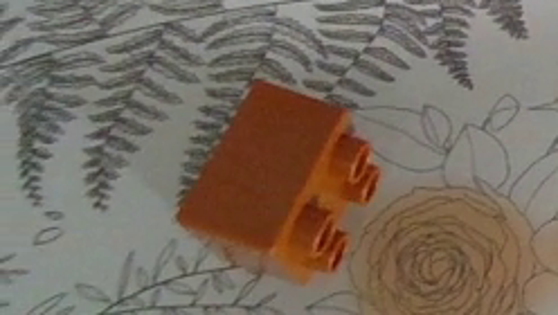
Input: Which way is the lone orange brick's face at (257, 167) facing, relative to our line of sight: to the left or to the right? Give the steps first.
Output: Normal (right, down, forward): (-0.27, -0.36, -0.90)
Result: to the left
